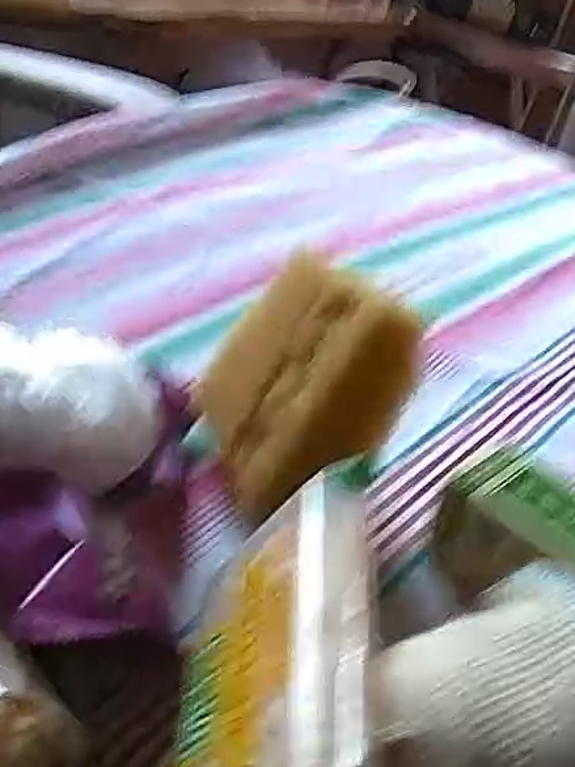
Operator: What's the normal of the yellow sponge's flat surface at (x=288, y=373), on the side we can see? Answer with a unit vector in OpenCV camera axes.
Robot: [-0.67, -0.39, -0.63]
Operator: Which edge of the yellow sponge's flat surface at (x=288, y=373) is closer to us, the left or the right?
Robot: right
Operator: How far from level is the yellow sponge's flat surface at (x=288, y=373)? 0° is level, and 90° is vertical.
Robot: 56°
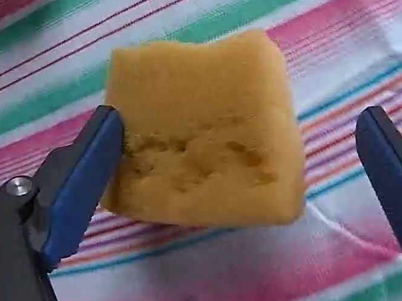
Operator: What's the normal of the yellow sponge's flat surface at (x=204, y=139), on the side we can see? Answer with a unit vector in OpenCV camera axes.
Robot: [-0.34, 0.00, -0.94]
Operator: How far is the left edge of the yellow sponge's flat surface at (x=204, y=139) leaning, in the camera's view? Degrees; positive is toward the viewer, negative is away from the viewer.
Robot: -19
